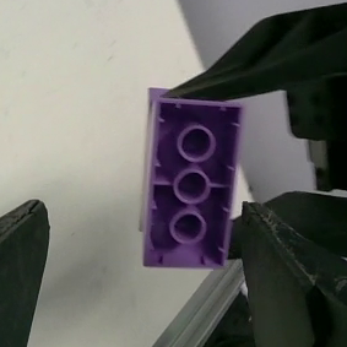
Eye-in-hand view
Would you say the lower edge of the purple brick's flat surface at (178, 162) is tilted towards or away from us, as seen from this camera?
away
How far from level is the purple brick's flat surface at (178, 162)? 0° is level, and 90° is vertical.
54°
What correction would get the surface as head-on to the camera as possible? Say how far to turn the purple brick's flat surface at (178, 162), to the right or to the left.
turn it left by 5°
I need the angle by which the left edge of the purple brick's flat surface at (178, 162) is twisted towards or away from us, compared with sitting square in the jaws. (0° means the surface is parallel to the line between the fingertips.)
towards by 4°
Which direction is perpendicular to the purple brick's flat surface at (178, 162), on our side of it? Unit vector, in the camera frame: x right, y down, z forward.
x=0.08, y=0.23, z=-0.97
